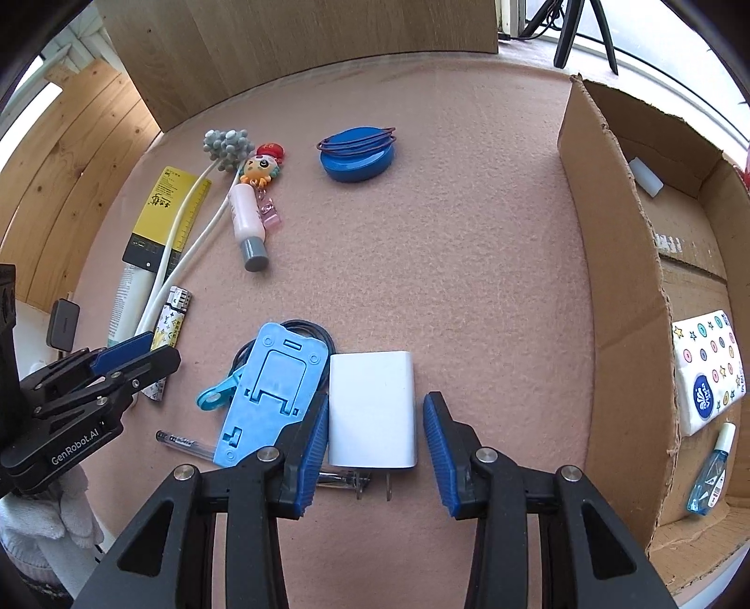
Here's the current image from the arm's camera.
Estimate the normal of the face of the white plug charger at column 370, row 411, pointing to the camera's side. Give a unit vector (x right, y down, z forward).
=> x=-0.13, y=-0.39, z=-0.91
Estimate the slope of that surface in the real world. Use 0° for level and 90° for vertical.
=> 5 degrees
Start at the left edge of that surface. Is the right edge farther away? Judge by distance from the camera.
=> no
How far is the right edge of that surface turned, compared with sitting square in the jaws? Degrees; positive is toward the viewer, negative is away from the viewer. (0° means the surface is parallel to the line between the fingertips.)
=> 7
